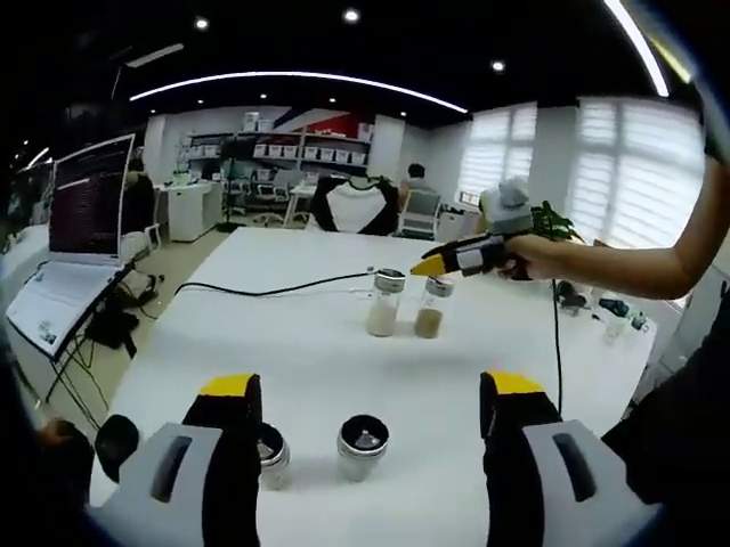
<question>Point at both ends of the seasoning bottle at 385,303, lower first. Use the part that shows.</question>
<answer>378,336 and 392,269</answer>
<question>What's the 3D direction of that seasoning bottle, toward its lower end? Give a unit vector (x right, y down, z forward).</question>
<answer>[-0.13, 0.92, 0.38]</answer>
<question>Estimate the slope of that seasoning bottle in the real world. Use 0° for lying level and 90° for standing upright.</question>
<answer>89°</answer>
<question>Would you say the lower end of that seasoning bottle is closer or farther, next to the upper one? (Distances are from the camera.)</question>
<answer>farther</answer>
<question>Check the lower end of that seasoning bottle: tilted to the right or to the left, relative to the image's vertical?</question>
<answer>left</answer>
